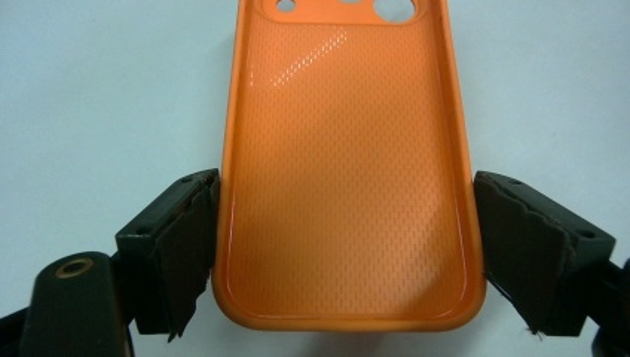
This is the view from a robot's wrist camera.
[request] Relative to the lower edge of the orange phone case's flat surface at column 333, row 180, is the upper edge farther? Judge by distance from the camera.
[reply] yes
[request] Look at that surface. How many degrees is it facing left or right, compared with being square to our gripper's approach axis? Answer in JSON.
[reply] {"direction": "right", "degrees": 1}
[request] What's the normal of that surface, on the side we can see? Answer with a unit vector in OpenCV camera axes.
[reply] x=0.02, y=-0.30, z=-0.95
